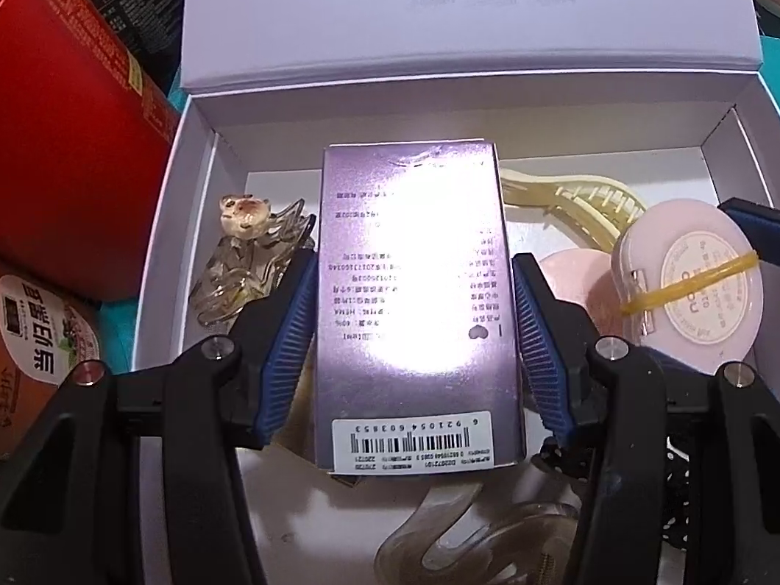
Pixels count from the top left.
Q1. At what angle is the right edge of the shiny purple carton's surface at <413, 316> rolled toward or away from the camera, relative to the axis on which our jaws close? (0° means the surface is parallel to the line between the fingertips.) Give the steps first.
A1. Normal (right, down, forward): (-0.03, -0.25, -0.97)
Line between the fingertips: (1.00, 0.01, -0.03)
Result: 0°

